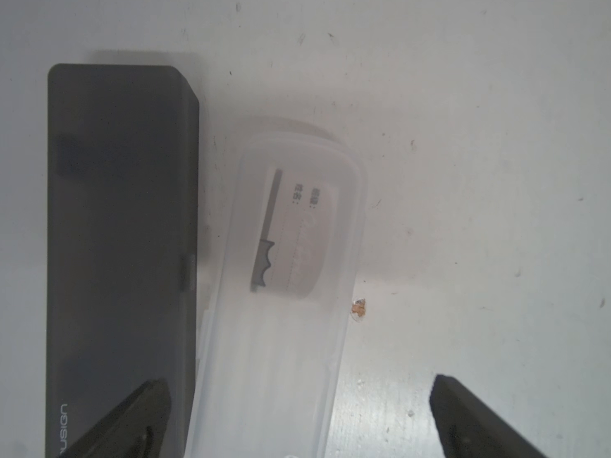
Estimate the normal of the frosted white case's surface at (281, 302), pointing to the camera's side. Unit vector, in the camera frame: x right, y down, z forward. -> x=0.09, y=0.03, z=-1.00
